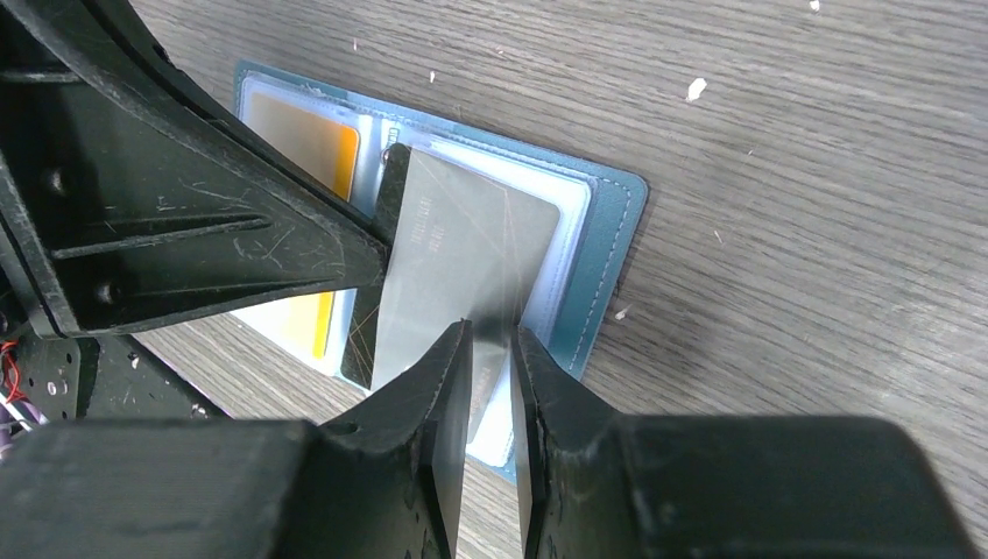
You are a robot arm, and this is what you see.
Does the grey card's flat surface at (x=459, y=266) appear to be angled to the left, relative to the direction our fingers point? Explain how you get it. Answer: Normal (right, down, forward): x=-0.37, y=0.17, z=-0.92
Fingers: x=0.01, y=-0.77, z=0.64
Result: Yes.
